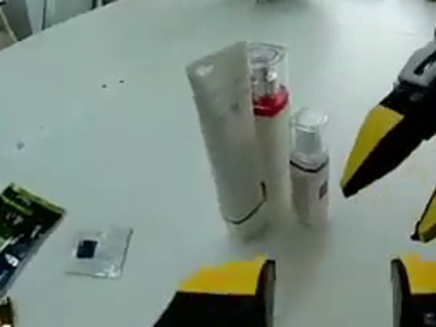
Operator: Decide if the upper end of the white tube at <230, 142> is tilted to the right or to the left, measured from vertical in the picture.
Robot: to the left
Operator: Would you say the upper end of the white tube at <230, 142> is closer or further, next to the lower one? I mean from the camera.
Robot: closer
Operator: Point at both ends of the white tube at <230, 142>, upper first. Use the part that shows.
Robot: <215, 46> and <250, 236>
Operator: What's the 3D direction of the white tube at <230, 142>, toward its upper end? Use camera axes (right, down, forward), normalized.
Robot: [-0.17, -0.78, -0.60]
